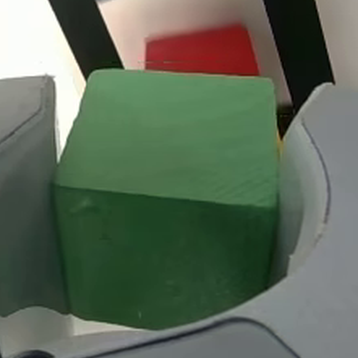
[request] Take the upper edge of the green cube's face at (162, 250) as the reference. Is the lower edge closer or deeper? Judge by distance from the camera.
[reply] Deeper.
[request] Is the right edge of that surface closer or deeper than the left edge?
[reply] Closer.
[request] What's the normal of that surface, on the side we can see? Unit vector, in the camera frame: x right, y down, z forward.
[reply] [-0.13, 0.56, -0.82]
